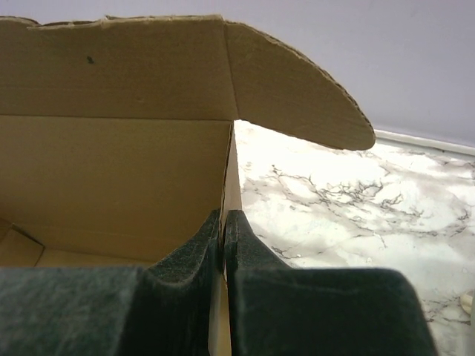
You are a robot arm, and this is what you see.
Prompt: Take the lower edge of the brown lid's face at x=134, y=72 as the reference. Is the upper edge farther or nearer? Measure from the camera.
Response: Nearer.

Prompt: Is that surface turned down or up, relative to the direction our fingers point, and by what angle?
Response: 10 degrees down.

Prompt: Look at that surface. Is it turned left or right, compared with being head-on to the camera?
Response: Left.

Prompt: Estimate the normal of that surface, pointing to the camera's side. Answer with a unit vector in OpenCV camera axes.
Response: [-0.15, 0.86, -0.49]

